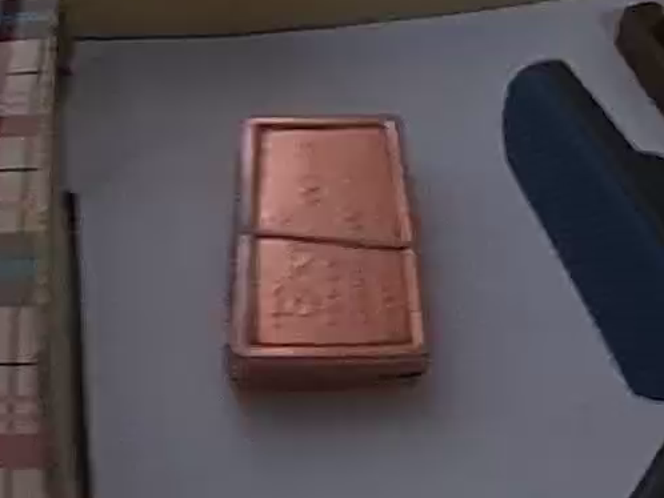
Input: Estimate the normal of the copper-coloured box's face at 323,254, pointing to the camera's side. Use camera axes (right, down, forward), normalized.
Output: [0.10, -0.56, -0.82]
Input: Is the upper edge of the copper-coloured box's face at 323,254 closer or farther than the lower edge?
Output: farther
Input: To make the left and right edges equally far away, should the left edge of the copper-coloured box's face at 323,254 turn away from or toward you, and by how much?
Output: turn it 7 deg away from me
